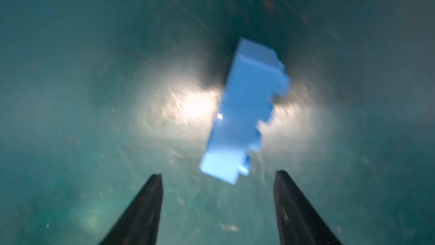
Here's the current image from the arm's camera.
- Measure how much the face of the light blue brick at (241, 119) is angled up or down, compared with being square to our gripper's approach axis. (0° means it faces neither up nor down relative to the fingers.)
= Up by 6 deg
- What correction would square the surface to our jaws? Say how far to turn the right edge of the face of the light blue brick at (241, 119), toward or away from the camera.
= Turn it away from the camera by 10 deg
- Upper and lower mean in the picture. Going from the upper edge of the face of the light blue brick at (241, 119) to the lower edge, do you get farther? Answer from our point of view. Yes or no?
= Yes
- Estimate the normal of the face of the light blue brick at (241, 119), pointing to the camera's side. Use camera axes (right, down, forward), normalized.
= (-0.13, 0.55, -0.82)
